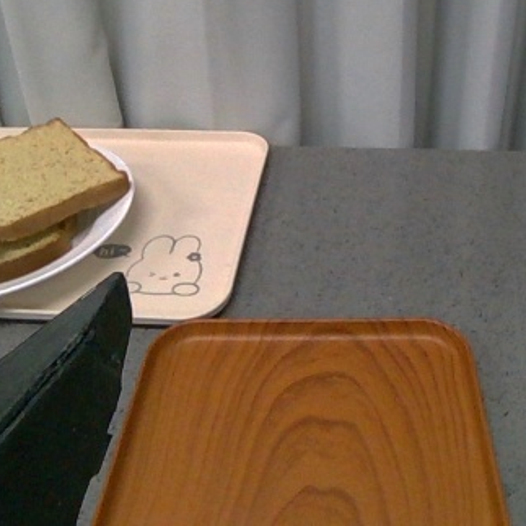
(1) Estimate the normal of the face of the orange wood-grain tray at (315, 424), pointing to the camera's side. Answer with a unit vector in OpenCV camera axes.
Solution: [-0.08, -0.75, -0.66]
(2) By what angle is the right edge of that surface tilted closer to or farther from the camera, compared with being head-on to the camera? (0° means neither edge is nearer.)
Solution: 2 deg closer to the camera
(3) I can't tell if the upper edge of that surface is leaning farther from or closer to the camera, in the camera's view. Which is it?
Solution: farther from the camera
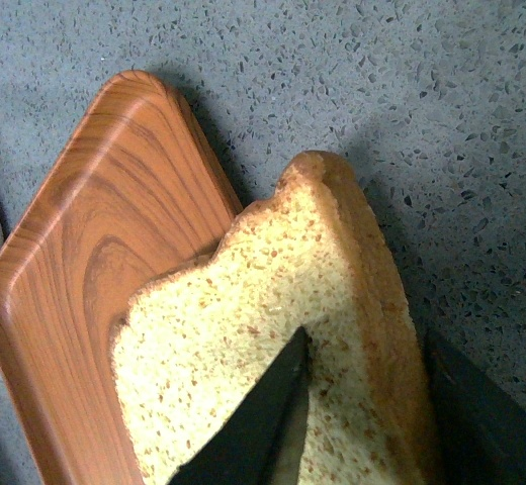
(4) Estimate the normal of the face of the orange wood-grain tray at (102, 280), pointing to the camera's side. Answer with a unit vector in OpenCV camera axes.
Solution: [-0.63, 0.12, -0.77]
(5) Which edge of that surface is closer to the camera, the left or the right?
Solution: the right edge
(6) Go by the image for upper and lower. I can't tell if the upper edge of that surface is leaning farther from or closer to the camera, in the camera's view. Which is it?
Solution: closer to the camera
